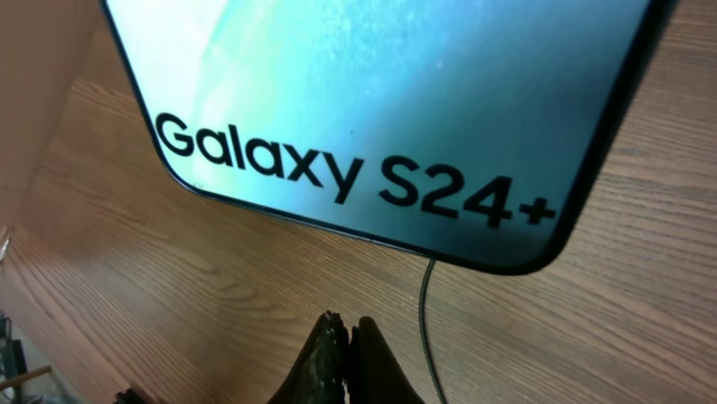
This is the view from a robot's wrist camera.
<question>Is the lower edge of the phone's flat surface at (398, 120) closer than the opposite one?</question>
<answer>nope</answer>
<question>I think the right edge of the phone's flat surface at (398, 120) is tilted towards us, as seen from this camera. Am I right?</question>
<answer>yep</answer>
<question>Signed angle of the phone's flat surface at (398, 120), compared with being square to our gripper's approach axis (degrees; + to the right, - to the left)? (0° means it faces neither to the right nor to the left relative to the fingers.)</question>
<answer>-20</answer>
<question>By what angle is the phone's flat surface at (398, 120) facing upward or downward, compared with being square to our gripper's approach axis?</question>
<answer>down by 9 deg</answer>
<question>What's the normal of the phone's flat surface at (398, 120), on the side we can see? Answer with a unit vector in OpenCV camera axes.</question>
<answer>x=-0.34, y=0.52, z=-0.79</answer>
